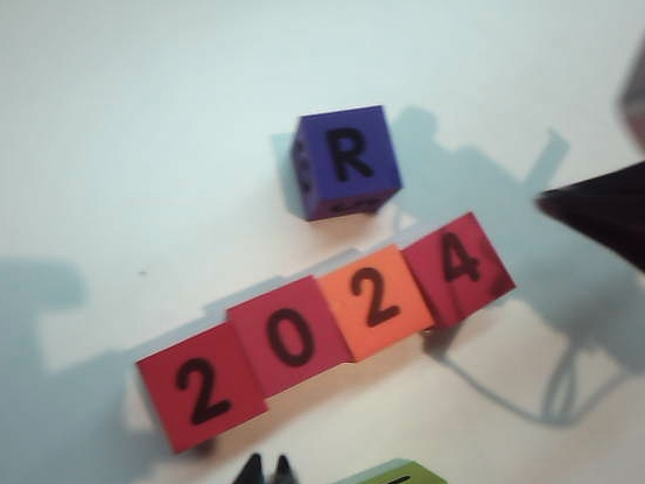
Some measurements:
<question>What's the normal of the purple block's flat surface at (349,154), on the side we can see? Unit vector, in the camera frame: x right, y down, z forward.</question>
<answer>x=0.18, y=-0.17, z=-0.97</answer>
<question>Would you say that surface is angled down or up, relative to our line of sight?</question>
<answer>up</answer>
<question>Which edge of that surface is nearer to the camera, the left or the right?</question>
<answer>the left edge</answer>
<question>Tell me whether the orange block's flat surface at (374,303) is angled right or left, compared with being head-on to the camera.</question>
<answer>right</answer>
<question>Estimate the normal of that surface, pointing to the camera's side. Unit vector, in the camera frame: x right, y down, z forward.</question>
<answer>x=0.19, y=-0.18, z=-0.96</answer>
